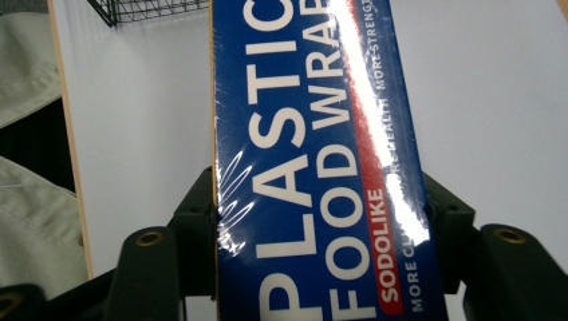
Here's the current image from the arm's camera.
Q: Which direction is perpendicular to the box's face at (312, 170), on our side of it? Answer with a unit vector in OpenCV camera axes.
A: [-0.02, -0.25, -0.97]
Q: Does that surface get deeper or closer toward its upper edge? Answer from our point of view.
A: Deeper
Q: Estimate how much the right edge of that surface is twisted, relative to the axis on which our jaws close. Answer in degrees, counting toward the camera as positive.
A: 2
